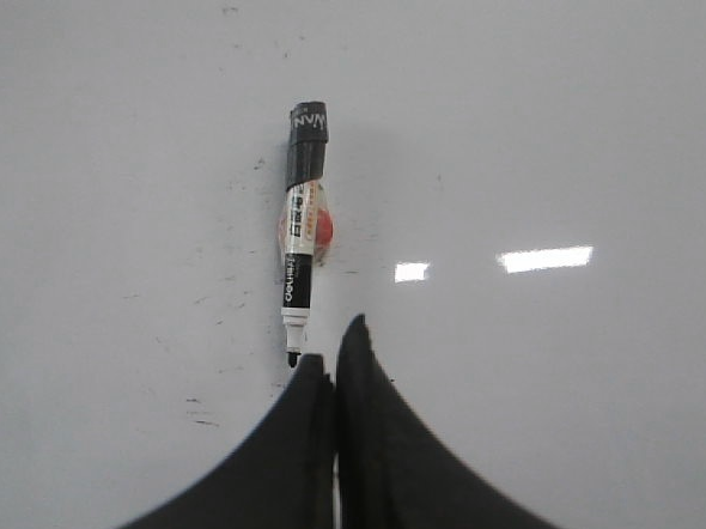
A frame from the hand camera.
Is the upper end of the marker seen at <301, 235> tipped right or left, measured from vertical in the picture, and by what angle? right by 4 degrees
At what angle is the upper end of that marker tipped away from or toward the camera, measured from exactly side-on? away by 5 degrees
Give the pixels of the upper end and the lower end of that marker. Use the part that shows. <310, 101> and <291, 366>
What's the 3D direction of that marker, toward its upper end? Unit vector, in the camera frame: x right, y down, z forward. (0.07, -1.00, 0.04)
